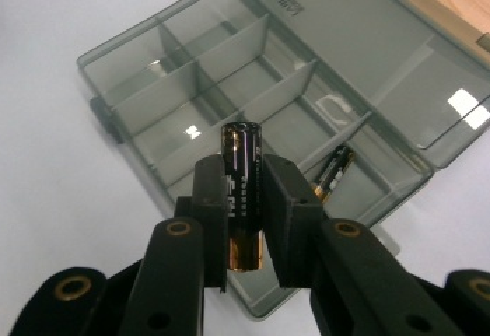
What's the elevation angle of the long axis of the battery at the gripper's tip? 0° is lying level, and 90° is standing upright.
13°.
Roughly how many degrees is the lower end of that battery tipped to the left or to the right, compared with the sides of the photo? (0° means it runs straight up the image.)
Right by 3°.
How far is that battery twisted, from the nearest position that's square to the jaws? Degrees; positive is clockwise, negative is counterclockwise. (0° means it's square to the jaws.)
-3
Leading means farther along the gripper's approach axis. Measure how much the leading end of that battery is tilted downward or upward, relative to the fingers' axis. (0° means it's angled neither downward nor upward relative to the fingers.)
Up by 66°.
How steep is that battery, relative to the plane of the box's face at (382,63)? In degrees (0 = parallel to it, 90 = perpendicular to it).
13°.
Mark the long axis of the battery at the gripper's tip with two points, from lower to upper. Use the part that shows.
(247,270) and (241,122)
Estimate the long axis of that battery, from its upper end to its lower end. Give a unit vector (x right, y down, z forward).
x=0.05, y=0.99, z=-0.10
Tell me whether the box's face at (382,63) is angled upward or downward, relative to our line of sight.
Up.
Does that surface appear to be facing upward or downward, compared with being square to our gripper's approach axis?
Up.
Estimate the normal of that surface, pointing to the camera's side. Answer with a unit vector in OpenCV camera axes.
x=0.05, y=-0.33, z=-0.94
